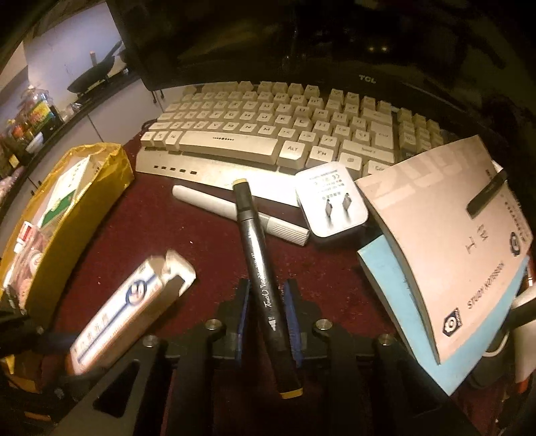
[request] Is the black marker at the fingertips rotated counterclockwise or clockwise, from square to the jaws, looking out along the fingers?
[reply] Counterclockwise.
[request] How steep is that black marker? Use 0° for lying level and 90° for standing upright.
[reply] 6°.
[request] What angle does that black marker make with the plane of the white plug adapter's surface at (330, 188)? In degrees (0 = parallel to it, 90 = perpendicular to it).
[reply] 7°.
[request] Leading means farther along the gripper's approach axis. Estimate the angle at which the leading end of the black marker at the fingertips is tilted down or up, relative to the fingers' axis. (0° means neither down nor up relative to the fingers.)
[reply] 48° up.
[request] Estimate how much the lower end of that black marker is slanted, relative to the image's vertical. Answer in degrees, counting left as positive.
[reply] -13
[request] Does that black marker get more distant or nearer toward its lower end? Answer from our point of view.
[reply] Nearer.
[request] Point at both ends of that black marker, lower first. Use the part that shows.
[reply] (292, 397) and (239, 179)
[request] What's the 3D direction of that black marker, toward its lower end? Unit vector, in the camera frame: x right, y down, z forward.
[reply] x=0.23, y=0.84, z=-0.49
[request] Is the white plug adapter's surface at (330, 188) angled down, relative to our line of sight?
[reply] No.
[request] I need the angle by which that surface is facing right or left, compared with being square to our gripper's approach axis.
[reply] 15° left.
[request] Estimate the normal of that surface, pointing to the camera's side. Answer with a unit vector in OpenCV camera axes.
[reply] x=-0.21, y=-0.33, z=-0.92
